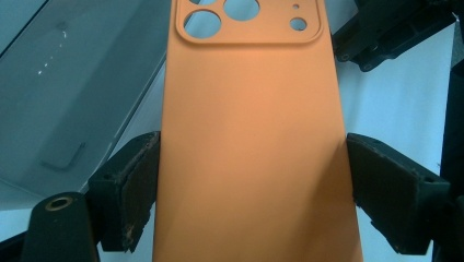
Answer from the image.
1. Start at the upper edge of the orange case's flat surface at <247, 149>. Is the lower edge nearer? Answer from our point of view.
Yes
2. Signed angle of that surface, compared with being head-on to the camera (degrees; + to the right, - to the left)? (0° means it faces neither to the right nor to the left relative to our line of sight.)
4
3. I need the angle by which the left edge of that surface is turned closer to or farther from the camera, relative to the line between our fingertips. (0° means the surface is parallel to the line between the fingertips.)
Closer by 1 deg
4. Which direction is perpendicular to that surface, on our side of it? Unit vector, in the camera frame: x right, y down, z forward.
(0.01, -0.22, -0.98)
